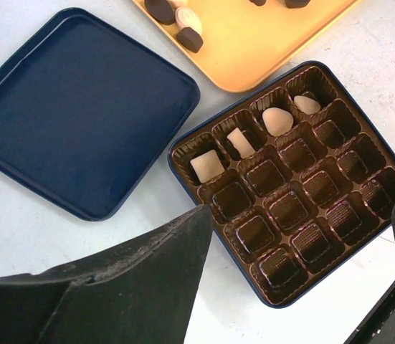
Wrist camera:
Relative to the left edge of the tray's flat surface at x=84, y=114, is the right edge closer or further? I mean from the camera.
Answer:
closer
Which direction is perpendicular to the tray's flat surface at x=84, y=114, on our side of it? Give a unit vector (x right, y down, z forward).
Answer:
x=-0.21, y=-0.19, z=-0.96
